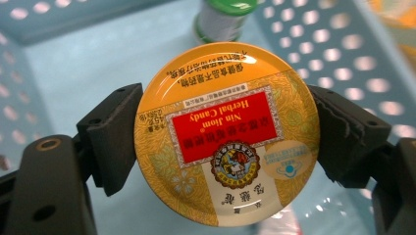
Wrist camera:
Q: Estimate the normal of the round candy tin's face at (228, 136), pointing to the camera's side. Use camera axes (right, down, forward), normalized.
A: (0.01, 0.01, -1.00)
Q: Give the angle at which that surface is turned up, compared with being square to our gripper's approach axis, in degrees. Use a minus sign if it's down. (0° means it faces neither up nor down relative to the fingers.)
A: 17
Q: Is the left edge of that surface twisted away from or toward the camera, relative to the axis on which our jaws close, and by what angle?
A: Toward by 1°
